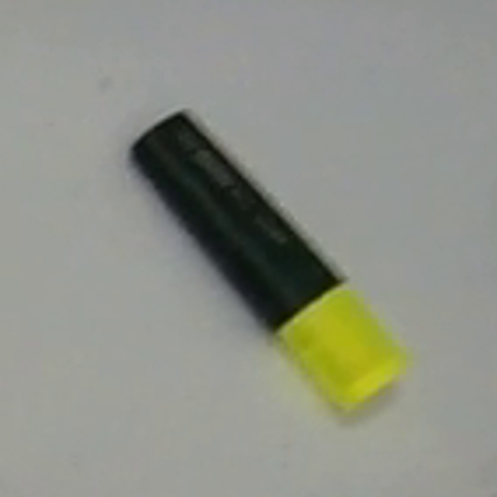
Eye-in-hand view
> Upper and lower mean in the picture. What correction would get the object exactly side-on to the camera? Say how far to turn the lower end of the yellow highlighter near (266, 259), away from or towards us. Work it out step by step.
Ends: lower (381, 392); upper (151, 128)
Axis, upper to lower (right, down, forward): (0.64, 0.76, -0.11)
Result: turn it 6 degrees away from us
